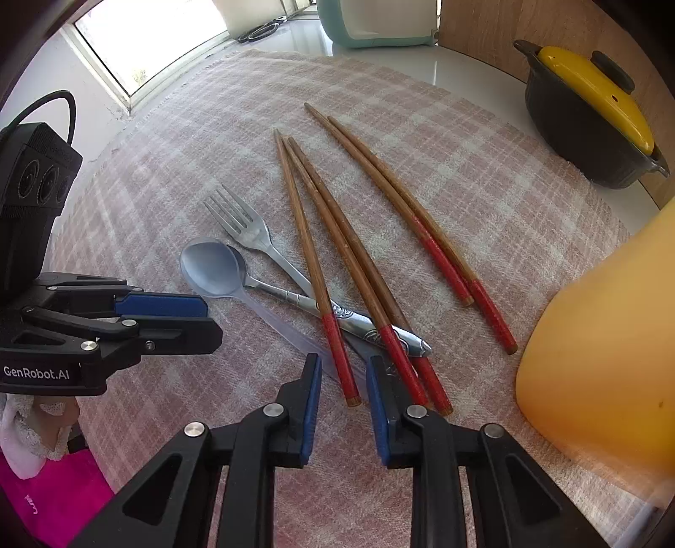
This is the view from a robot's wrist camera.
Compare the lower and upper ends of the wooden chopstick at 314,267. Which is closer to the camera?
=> The lower end
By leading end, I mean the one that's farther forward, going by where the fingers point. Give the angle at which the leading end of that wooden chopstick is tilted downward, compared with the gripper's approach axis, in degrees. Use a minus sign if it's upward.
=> -54
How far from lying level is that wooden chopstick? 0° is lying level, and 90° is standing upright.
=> 3°
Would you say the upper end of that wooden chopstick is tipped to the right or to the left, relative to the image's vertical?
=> To the left
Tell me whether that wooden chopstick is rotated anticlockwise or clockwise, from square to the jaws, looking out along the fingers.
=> Anticlockwise
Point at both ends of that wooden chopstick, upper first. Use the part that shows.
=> 276,128 and 355,406
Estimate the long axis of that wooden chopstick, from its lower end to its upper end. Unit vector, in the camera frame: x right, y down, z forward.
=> (-0.28, -0.87, 0.41)
